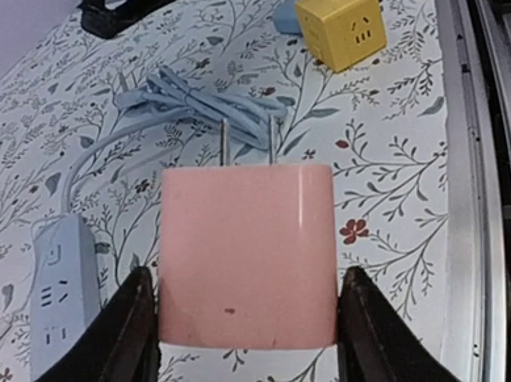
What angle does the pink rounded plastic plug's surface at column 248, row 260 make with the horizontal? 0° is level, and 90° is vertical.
33°
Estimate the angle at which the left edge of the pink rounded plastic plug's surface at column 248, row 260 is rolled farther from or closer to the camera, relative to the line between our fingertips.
Farther from the camera by 9°
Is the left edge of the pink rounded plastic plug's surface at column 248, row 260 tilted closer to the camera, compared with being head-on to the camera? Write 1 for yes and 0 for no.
0
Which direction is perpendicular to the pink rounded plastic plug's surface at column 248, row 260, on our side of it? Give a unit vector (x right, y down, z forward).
[-0.14, -0.16, -0.98]
